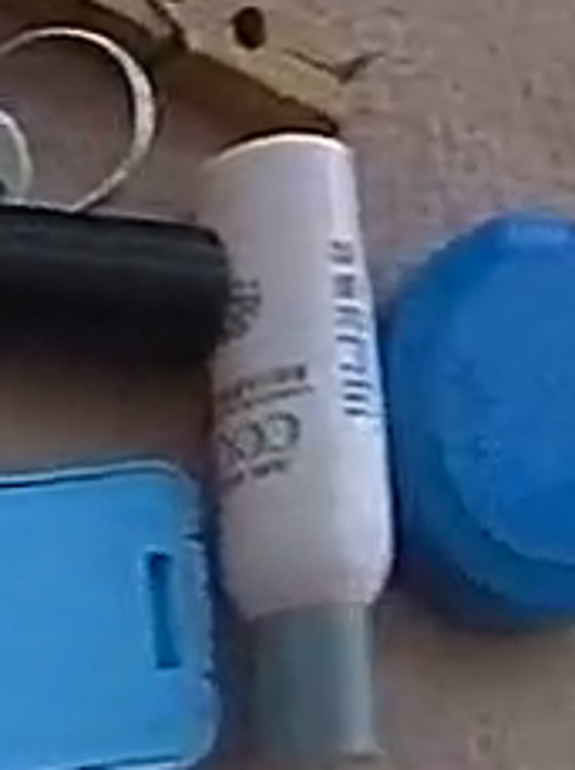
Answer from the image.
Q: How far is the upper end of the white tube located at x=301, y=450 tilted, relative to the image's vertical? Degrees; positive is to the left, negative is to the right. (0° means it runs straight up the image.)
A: 4
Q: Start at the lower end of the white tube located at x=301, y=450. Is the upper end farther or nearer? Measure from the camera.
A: Farther.
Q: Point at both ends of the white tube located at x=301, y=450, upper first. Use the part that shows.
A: x=271, y=136 and x=310, y=766
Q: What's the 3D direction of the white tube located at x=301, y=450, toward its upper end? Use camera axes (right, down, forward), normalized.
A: x=-0.12, y=-0.98, z=0.19
